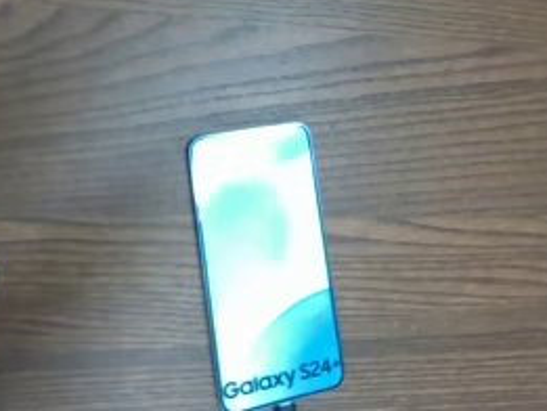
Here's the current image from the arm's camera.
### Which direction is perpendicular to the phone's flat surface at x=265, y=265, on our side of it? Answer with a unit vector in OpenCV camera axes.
[0.23, 0.05, -0.97]

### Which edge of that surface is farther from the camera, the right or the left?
The right edge.

